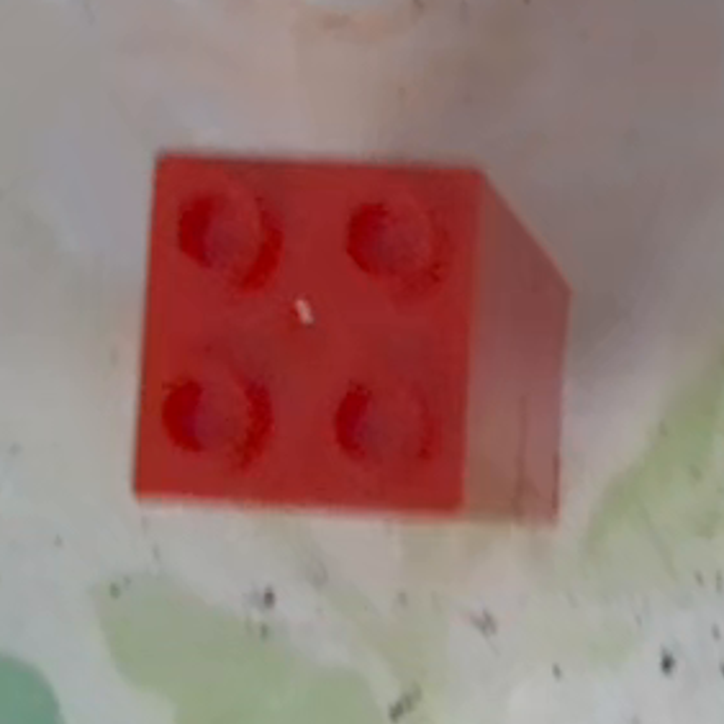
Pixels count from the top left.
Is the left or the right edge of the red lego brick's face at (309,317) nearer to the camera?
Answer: Right
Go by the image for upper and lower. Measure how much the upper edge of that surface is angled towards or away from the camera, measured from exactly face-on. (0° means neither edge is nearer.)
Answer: Away by 4 degrees
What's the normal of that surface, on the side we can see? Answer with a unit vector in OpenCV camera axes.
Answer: [-0.21, -0.05, -0.98]
